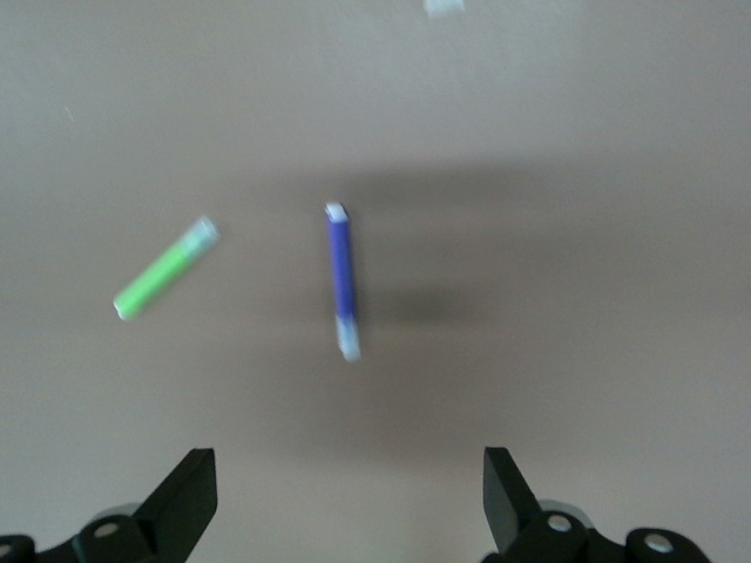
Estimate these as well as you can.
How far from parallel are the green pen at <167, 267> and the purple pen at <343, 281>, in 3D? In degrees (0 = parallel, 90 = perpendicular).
53°.
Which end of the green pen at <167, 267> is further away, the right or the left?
Left.
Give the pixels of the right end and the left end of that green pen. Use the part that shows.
<215, 224> and <116, 314>
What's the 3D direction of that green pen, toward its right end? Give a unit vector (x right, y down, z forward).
(0.77, -0.55, -0.33)
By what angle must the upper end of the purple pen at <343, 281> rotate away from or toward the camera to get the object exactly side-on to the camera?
Turn it away from the camera by 24°.
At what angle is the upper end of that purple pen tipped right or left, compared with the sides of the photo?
Left by 4°.
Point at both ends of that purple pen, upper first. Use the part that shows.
<337, 201> and <349, 361>
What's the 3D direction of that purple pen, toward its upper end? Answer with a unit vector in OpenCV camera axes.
(-0.04, -0.92, -0.39)
